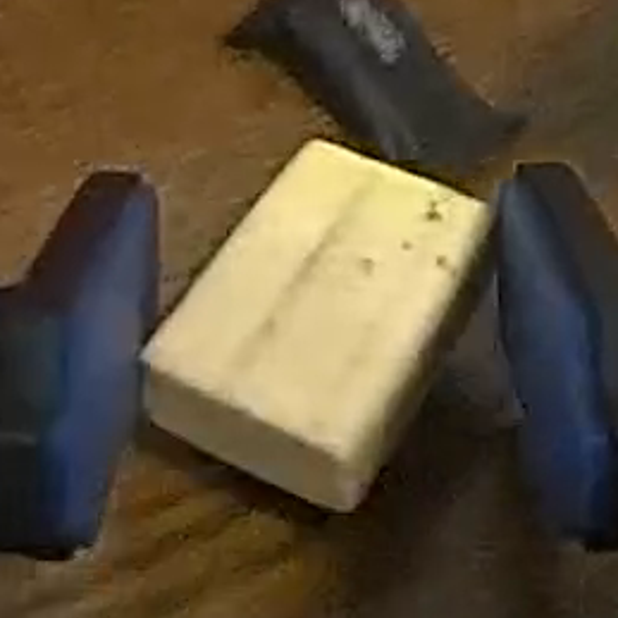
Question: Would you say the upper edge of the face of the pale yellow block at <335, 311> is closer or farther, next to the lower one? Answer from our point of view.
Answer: Farther.

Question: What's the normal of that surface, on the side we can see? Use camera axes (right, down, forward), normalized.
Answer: (-0.01, -0.51, -0.86)

